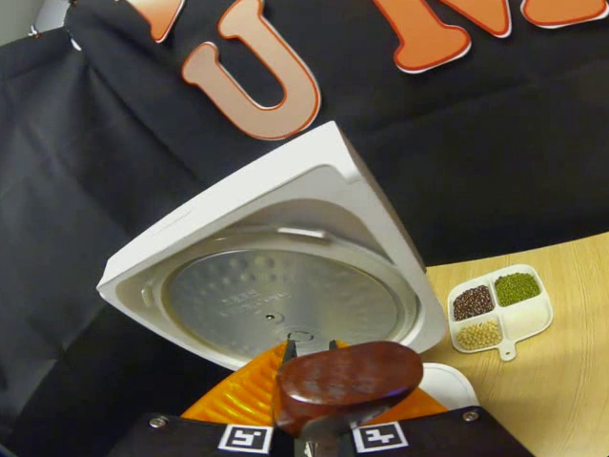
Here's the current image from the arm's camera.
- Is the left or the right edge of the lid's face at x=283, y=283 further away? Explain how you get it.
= Normal (right, down, forward): [-0.09, 0.62, -0.78]
Result: Left
